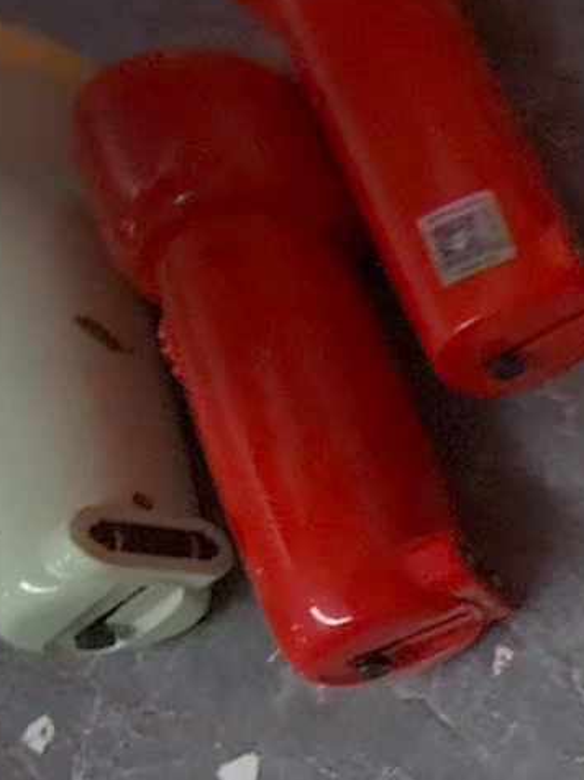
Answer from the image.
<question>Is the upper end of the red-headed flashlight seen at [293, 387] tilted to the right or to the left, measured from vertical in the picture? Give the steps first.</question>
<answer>Ends: upper [169, 52]; lower [399, 670]
Result: left</answer>
